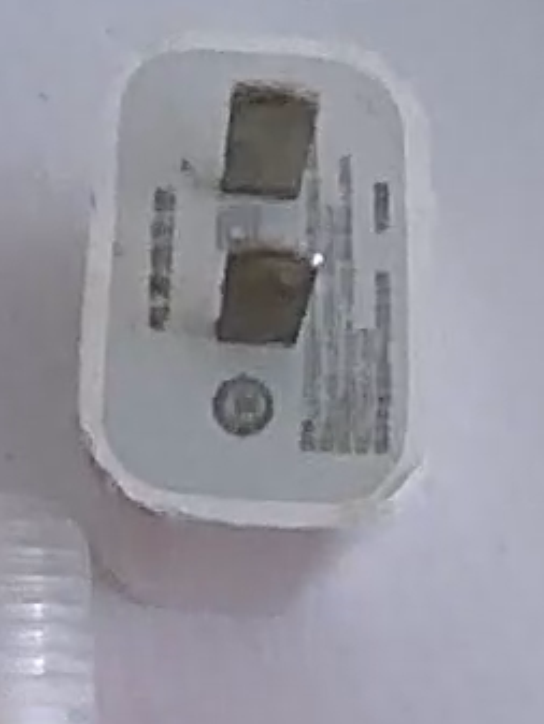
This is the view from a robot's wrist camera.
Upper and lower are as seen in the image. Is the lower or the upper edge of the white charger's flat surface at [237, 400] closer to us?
Lower.
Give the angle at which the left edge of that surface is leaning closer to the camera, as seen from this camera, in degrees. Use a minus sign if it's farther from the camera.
2
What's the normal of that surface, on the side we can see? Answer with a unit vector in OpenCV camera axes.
(0.07, -0.30, -0.95)
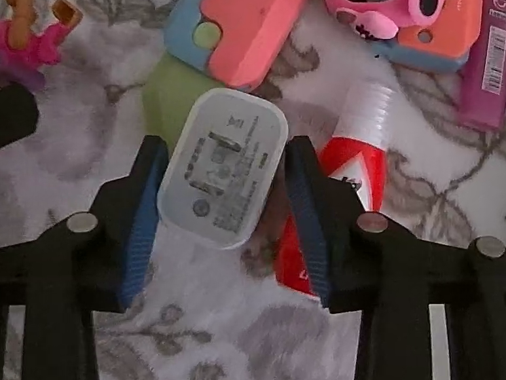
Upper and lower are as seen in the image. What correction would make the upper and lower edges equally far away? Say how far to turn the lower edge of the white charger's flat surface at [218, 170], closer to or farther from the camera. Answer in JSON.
{"turn": "none", "degrees": 0}
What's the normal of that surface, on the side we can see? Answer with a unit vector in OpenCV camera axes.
(-0.08, 0.05, -1.00)
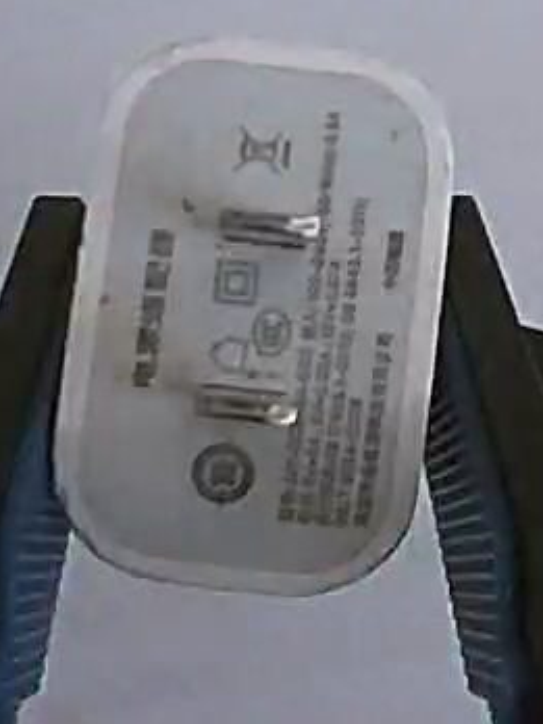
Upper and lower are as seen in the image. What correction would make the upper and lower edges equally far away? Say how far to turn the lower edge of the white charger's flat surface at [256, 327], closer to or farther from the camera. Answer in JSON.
{"turn": "closer", "degrees": 4}
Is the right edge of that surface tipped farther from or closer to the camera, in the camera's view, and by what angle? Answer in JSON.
{"direction": "farther", "degrees": 1}
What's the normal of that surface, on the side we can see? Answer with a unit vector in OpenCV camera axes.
(0.04, 0.09, -0.99)
